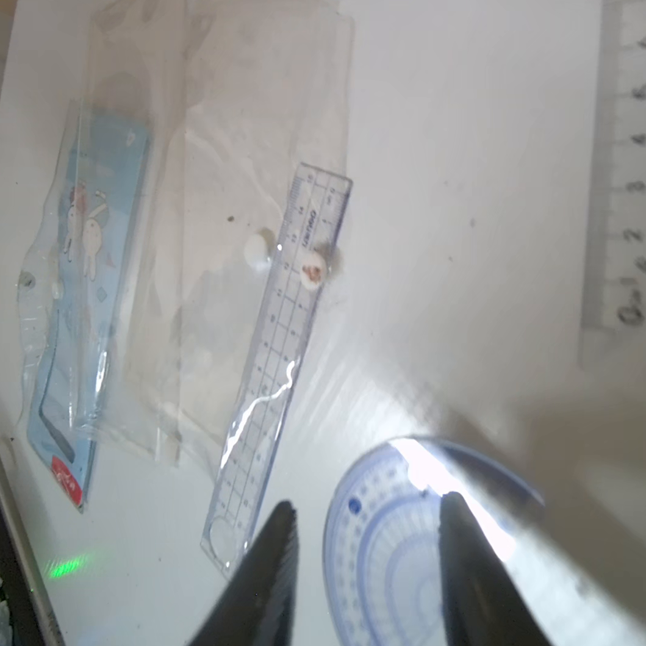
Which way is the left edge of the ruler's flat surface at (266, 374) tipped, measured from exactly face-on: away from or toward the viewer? away
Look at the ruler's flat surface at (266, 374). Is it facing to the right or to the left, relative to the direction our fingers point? left
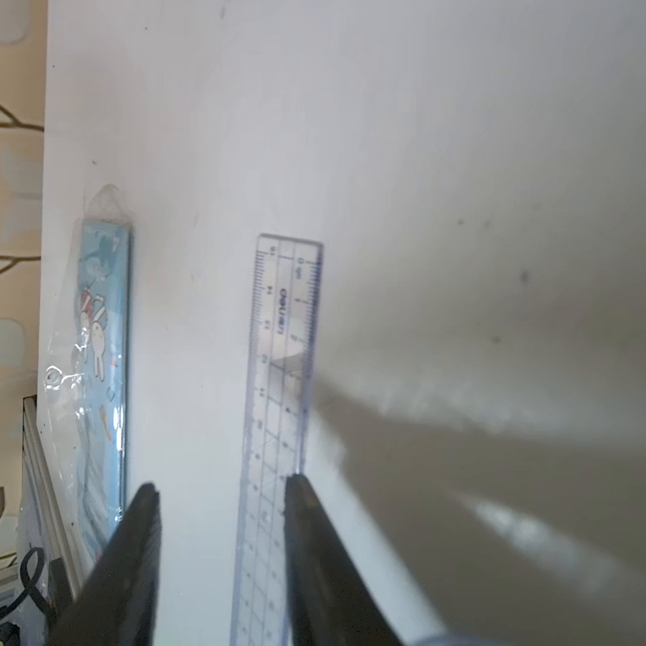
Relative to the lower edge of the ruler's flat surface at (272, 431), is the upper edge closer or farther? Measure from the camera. closer
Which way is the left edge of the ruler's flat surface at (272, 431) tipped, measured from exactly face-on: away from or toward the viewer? away
